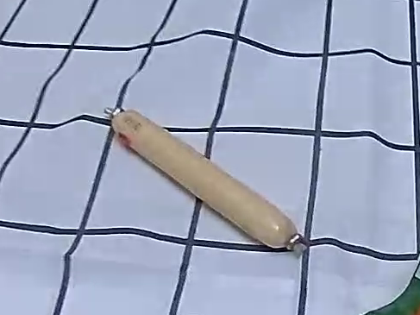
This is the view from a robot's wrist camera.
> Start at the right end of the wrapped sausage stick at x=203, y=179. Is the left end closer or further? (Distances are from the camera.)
further
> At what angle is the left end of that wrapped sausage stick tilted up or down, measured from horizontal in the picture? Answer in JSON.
{"direction": "up", "degrees": 36}
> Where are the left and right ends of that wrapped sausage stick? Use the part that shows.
x=107, y=108 and x=301, y=247
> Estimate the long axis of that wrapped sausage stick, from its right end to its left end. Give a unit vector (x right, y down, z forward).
x=-0.71, y=-0.49, z=0.50
